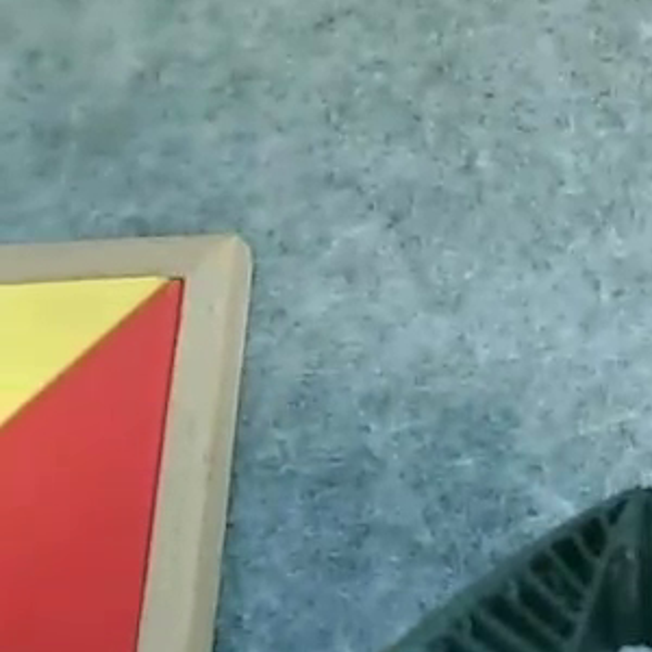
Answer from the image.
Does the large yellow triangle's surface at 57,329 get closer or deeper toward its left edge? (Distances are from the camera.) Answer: deeper
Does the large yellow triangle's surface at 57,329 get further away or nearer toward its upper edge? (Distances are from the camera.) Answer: further away
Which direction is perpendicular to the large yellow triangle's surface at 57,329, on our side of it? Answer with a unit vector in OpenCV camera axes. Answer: [-0.32, -0.36, -0.87]
